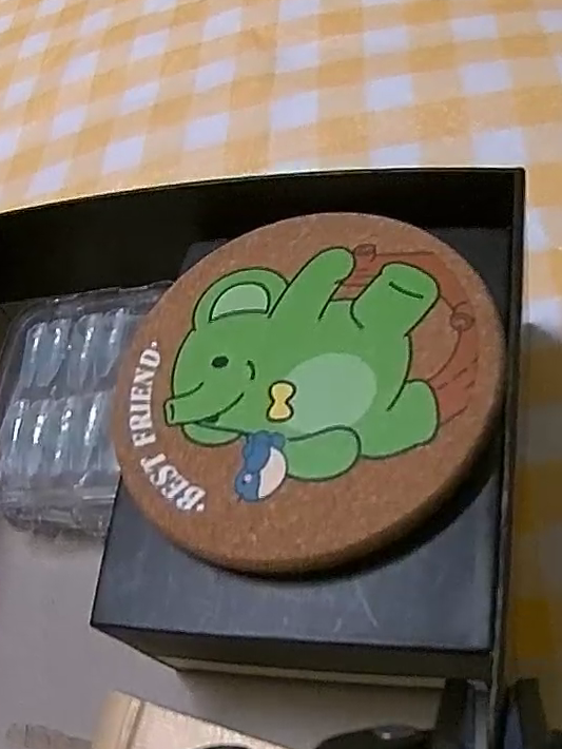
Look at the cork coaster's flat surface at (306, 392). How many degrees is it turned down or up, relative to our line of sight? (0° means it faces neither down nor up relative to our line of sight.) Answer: Up by 32 degrees
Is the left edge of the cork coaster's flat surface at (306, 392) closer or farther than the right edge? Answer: Farther
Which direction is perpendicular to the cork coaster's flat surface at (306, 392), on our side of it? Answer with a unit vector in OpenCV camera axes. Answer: [-0.31, -0.52, -0.80]
